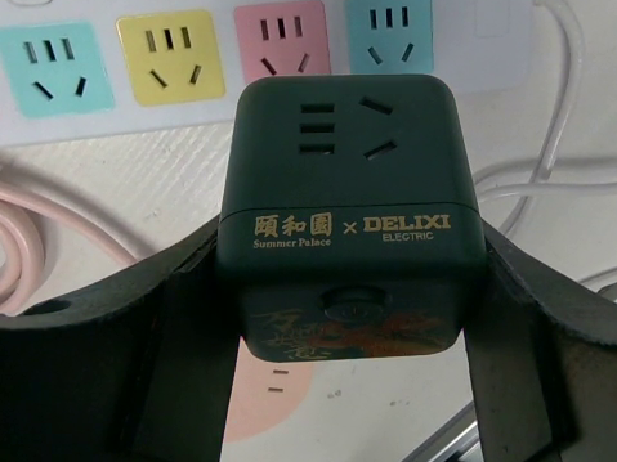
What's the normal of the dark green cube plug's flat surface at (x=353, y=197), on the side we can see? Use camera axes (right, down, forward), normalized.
(-0.09, -0.49, -0.86)
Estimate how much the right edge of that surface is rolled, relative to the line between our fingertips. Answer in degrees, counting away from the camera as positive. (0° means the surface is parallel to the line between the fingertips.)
1
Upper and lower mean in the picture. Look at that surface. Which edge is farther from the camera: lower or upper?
upper
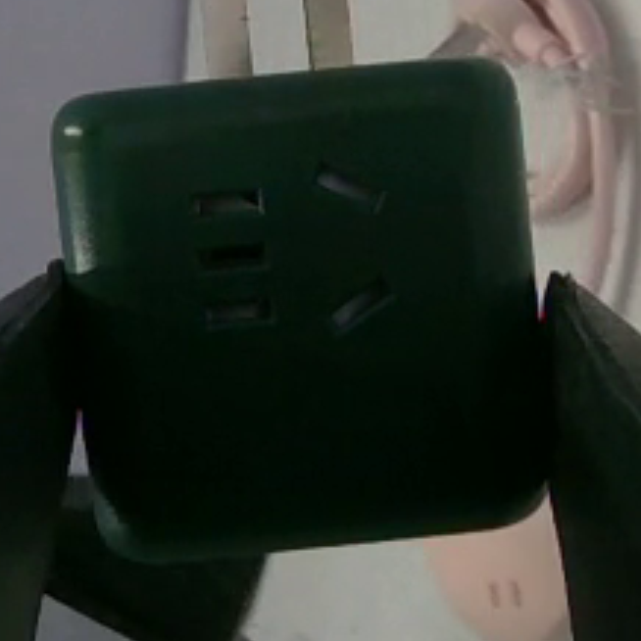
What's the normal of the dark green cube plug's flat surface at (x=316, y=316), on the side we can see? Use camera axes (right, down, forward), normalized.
(-0.01, 0.14, -0.99)
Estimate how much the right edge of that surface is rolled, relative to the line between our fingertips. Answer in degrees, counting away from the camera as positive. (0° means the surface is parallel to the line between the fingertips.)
2
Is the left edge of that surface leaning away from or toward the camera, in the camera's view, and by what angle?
away by 1 degree
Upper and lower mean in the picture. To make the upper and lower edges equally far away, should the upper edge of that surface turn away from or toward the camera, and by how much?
turn it away from the camera by 8 degrees
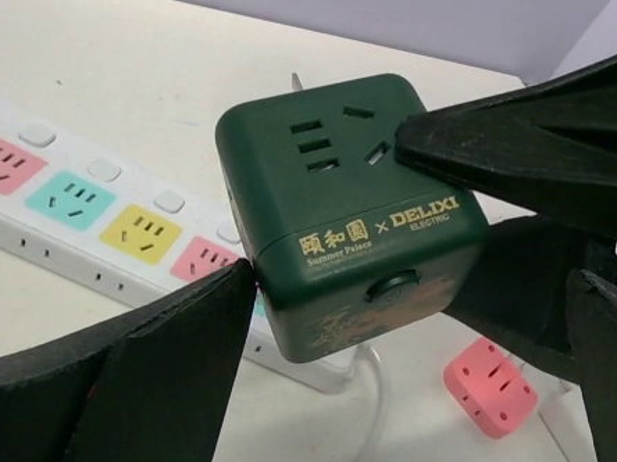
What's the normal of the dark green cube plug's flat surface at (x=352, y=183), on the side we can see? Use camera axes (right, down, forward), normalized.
(-0.03, -0.47, -0.88)
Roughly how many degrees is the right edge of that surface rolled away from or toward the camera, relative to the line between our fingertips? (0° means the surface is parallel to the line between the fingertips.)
away by 9 degrees
